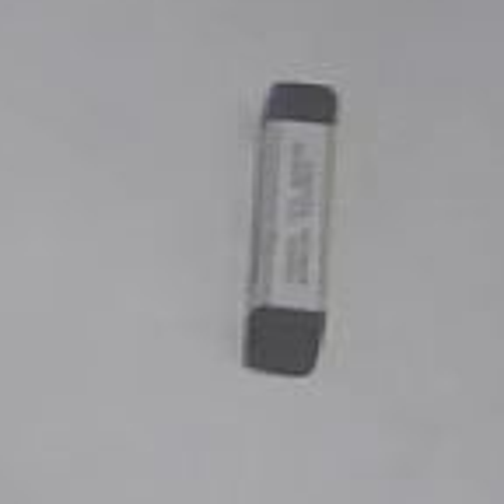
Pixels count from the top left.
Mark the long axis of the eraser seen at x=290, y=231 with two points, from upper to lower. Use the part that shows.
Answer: x=298, y=85 and x=282, y=373
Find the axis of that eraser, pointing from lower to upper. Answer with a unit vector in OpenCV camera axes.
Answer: (0.04, -0.91, 0.41)
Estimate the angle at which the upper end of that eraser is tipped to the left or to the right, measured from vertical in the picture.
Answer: To the right by 3 degrees
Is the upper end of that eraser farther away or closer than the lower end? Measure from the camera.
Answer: Farther away
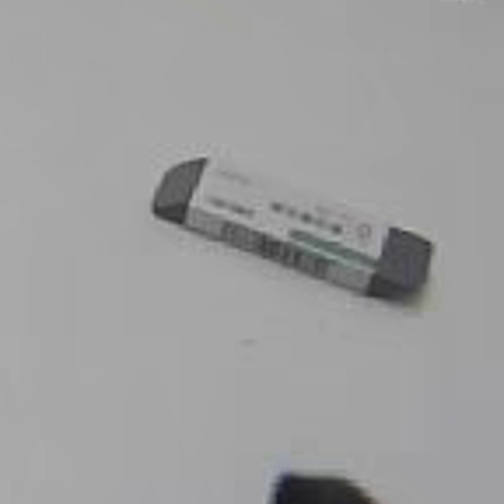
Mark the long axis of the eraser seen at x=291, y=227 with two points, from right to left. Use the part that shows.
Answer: x=425, y=280 and x=162, y=176
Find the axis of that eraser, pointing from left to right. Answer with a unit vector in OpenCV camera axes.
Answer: (0.92, 0.37, -0.10)
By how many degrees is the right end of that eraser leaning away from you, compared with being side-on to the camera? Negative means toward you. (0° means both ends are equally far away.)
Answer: -5
